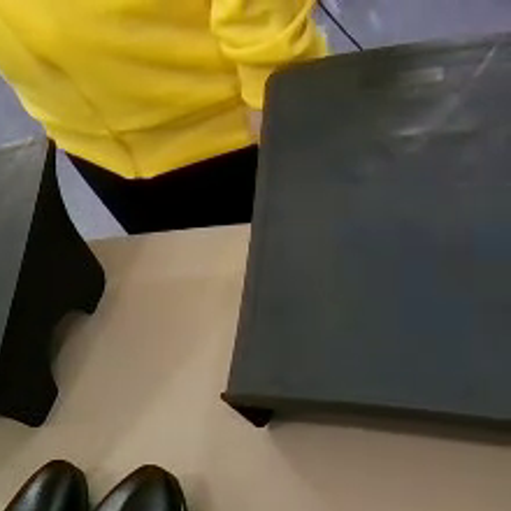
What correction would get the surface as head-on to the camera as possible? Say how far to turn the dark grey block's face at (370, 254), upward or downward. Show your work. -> Normal (right, down, forward): (-0.52, -0.44, -0.73)
Result: turn it 30 deg down
